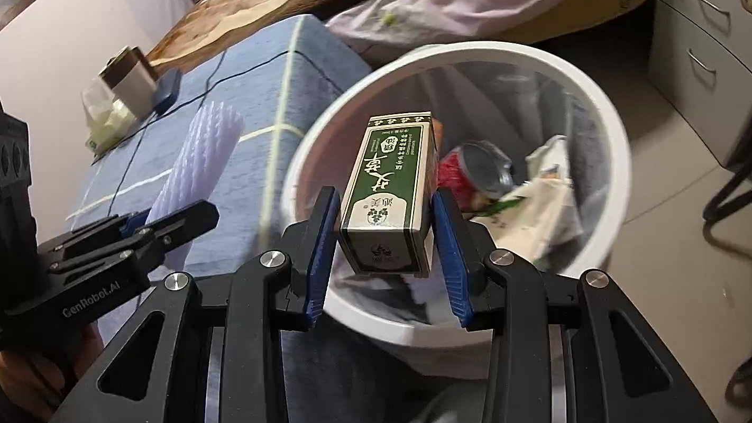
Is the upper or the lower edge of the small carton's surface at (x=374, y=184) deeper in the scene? The upper edge.
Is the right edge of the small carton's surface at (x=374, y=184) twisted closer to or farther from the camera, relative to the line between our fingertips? Closer.
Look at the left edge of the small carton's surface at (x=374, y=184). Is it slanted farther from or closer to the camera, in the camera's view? Farther.
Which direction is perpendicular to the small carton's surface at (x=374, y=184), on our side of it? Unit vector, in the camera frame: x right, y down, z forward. (-0.23, -0.66, -0.71)
